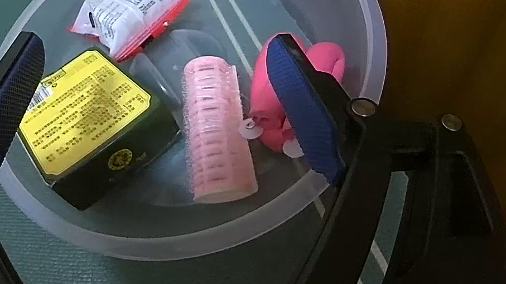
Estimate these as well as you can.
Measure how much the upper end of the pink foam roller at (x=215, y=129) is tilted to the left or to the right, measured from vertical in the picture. 8 degrees to the left
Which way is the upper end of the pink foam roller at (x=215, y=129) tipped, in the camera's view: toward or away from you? away from me
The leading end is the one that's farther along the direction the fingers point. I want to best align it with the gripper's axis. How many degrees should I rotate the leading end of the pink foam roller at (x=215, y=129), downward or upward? turn it 23 degrees downward
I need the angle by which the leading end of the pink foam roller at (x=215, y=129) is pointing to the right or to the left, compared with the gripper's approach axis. 2 degrees to the left
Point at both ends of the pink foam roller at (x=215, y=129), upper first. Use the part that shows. (x=204, y=56) and (x=224, y=202)
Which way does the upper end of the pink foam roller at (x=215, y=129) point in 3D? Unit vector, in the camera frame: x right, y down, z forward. x=-0.20, y=-0.94, z=0.29
